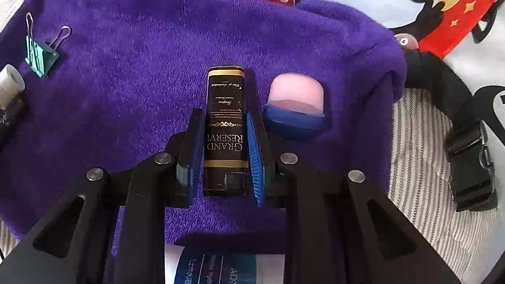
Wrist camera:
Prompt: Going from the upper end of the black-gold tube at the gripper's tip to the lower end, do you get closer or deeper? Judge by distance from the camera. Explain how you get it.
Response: Ends: lower (224, 195); upper (227, 66)
Axis, upper to lower (right, down, forward): x=0.01, y=0.98, z=-0.17
Result: closer

